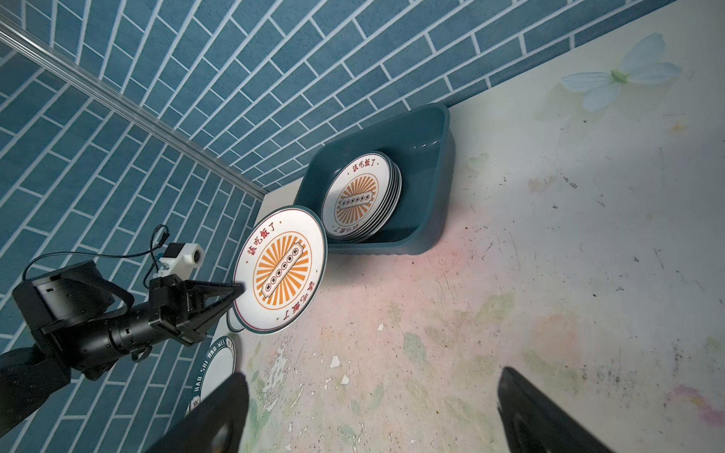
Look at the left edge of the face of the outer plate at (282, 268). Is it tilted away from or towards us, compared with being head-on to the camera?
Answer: away from us
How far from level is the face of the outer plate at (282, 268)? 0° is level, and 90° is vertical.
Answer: 14 deg
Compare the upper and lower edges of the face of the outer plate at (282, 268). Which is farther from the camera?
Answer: the upper edge
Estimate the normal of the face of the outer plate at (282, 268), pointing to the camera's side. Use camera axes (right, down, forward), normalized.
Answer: [-0.45, -0.38, -0.81]
